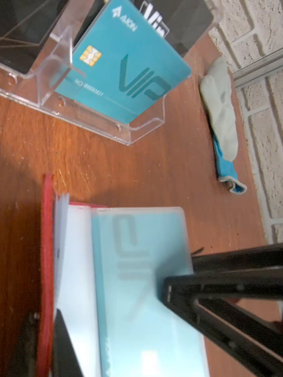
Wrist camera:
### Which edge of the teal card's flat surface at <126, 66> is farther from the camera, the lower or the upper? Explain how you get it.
Normal (right, down, forward): (0.34, 0.89, -0.29)
Result: Lower.

